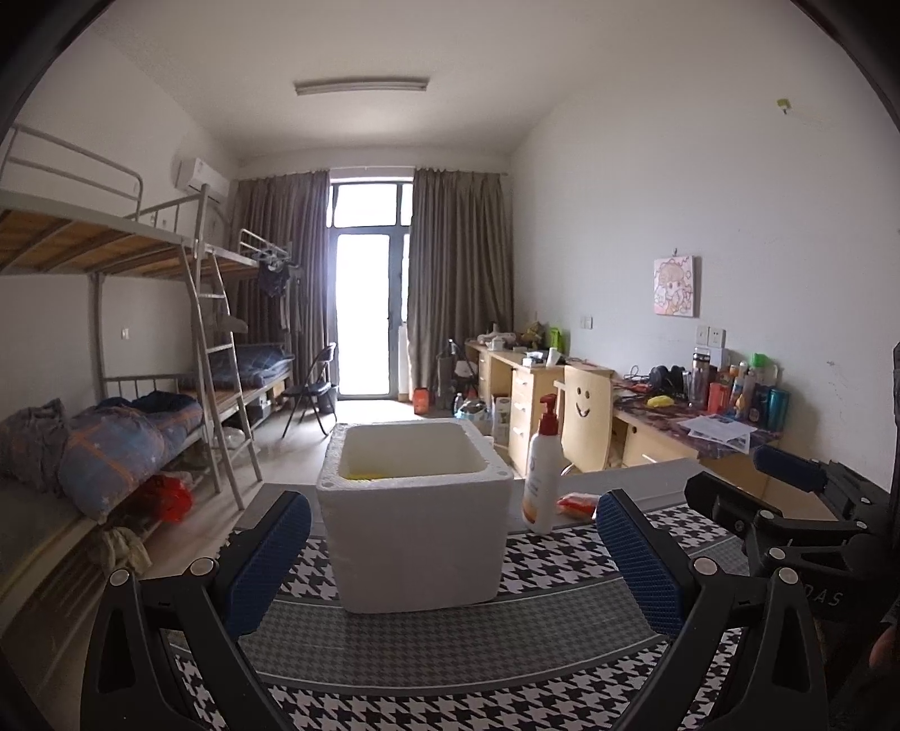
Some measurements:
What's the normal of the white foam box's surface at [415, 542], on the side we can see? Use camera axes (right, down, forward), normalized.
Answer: (0.20, 0.17, -0.96)
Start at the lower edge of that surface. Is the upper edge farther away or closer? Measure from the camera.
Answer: Closer
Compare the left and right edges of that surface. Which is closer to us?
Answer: The left edge
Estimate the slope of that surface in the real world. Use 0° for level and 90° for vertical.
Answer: 90 degrees
